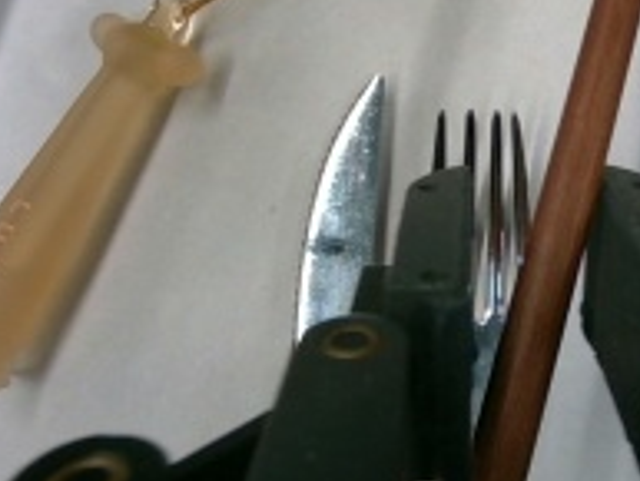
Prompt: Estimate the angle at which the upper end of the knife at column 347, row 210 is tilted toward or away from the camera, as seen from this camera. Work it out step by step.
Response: Ends: upper column 379, row 77; lower column 315, row 347
Axis, lower to upper (right, down, forward): x=0.22, y=-0.97, z=0.06
Result: 6 degrees away from the camera

